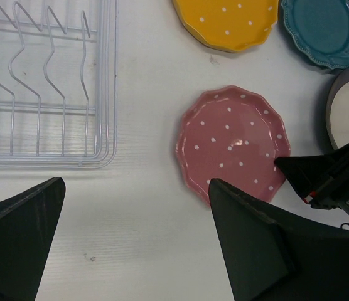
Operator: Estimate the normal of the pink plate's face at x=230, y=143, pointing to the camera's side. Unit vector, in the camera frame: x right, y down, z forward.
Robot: x=0.33, y=-0.08, z=-0.94
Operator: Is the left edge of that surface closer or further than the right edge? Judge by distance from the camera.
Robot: Closer
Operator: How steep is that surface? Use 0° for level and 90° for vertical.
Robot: 2 degrees
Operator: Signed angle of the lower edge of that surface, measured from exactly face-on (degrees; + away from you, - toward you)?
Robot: -7
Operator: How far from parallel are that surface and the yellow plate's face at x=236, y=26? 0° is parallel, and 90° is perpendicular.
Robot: 3 degrees
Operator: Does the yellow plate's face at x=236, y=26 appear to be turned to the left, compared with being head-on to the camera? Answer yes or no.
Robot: No
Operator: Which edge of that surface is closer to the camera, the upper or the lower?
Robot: The lower edge
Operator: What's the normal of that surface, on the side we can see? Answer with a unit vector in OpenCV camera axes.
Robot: x=0.32, y=-0.12, z=-0.94
